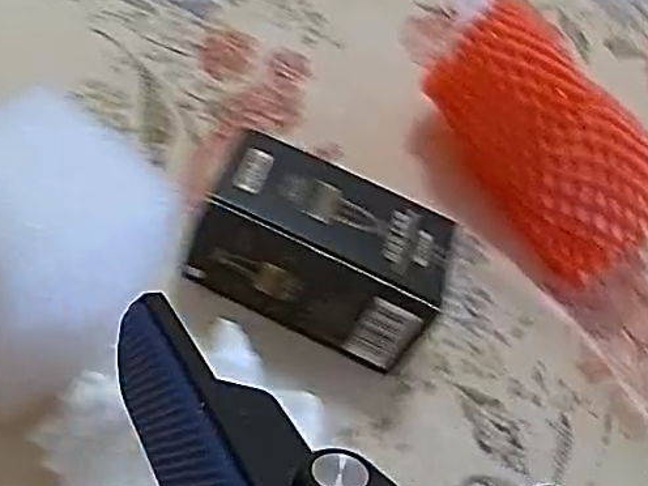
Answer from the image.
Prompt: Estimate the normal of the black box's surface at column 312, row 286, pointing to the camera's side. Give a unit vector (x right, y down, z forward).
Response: [-0.24, 0.63, -0.74]

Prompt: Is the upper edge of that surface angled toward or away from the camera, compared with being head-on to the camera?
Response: toward

